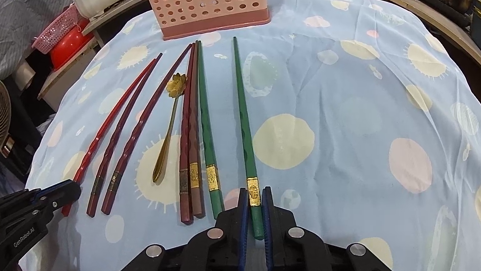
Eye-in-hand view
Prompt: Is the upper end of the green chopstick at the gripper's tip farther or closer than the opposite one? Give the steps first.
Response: Ends: upper (234, 36); lower (260, 239)
Axis, lower to upper (right, down, forward): (-0.09, -0.80, 0.59)
Result: farther

